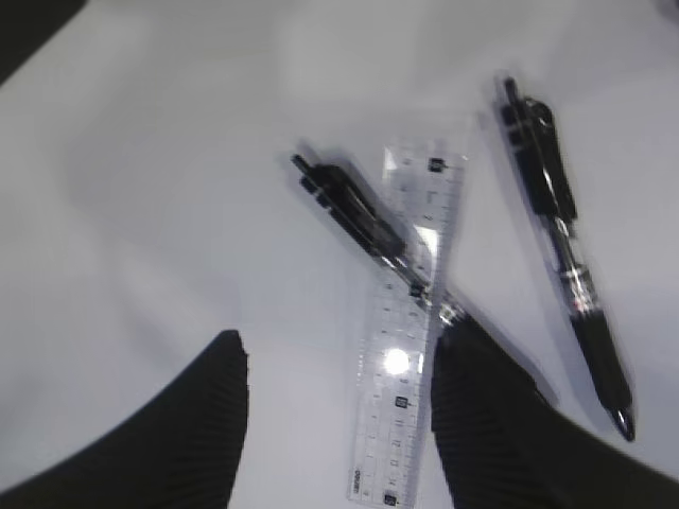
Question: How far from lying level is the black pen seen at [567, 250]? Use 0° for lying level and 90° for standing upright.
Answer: 1°.

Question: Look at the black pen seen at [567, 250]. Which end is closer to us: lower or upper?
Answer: The upper end.

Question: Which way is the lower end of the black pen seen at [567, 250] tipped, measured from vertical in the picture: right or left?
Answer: Right.

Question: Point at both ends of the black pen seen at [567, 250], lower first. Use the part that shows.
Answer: [625, 441] and [515, 76]

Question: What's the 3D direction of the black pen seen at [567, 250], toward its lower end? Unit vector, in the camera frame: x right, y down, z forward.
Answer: x=0.32, y=0.94, z=0.12

